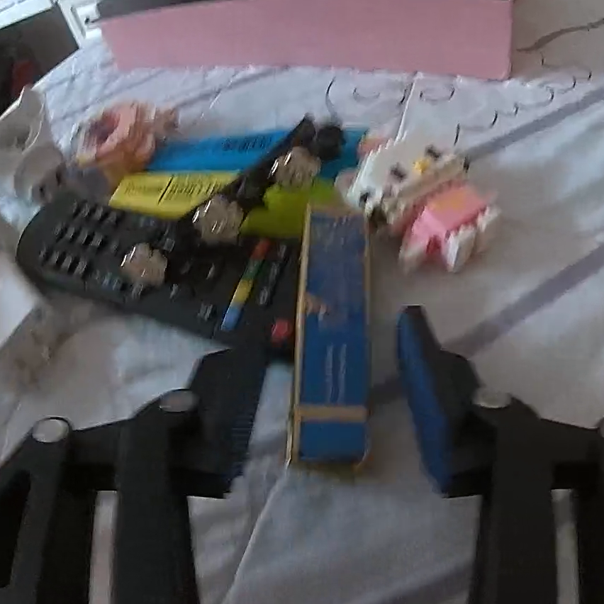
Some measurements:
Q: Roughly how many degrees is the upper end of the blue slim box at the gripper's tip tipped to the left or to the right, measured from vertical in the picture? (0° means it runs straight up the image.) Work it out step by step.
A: Ends: upper (333, 202); lower (332, 465)
Result: 0 deg
